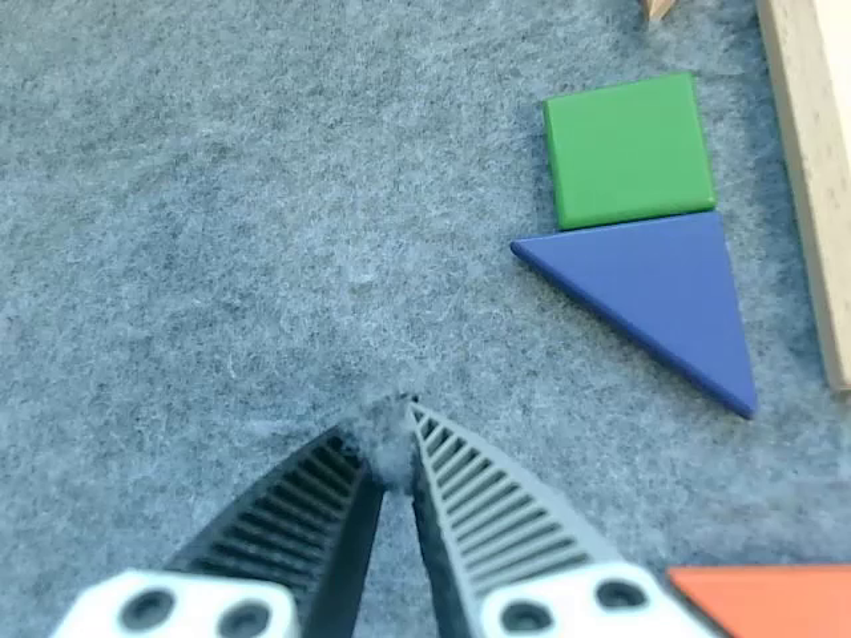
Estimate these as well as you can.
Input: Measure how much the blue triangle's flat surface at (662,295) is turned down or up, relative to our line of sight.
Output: up by 13°
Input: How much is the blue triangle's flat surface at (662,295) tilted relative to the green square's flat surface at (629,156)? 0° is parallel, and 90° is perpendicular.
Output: 0°
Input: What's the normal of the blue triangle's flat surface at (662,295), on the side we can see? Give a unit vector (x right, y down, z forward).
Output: [-0.26, -0.19, -0.95]
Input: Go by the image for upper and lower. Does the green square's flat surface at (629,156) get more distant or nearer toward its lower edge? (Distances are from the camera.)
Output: nearer
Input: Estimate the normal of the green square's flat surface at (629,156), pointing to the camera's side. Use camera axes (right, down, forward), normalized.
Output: [-0.26, -0.19, -0.95]
